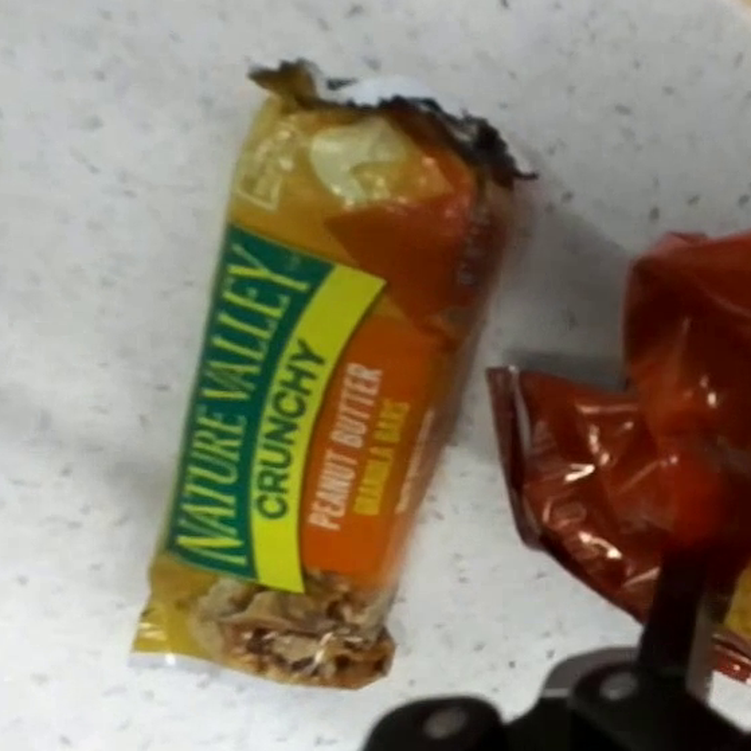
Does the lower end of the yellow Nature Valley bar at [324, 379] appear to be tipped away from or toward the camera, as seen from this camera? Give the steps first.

Ends: lower [256, 677]; upper [392, 80]
Axis, upper to lower (right, down, forward): x=-0.22, y=0.86, z=0.46
Result: away from the camera

